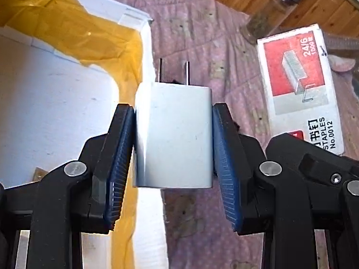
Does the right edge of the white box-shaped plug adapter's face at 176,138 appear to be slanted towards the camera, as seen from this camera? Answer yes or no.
No.

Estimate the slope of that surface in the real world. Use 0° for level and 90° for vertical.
32 degrees.

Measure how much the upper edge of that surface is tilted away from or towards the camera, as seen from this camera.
2 degrees away.

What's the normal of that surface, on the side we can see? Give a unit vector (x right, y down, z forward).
[0.24, -0.04, -0.97]

